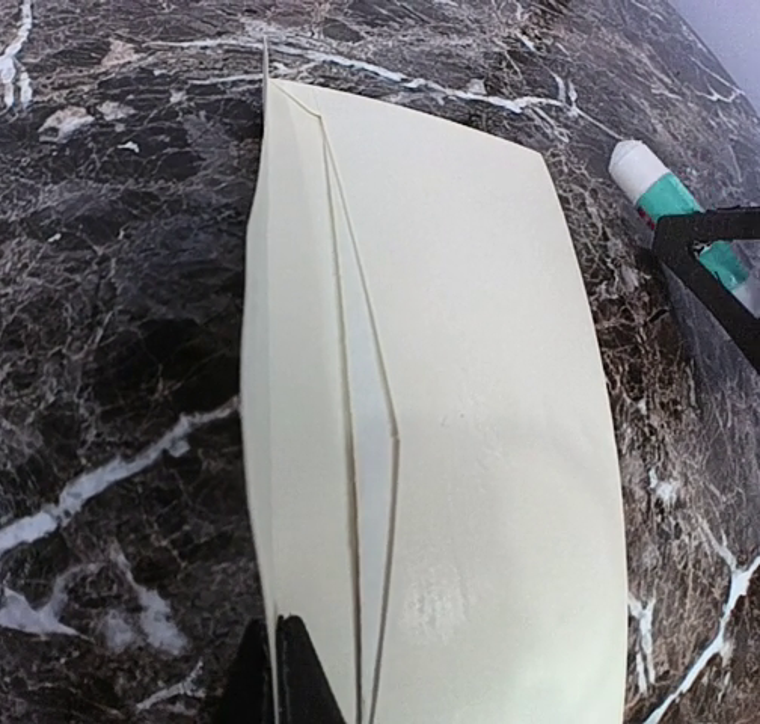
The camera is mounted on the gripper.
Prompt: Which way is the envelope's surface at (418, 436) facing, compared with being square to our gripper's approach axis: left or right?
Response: Right

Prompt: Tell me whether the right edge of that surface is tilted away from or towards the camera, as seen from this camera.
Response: Away from the camera

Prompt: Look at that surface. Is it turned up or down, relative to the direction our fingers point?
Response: Up

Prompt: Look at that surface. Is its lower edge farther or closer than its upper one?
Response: Closer

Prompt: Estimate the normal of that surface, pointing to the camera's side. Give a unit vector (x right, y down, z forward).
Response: [0.41, -0.32, -0.85]

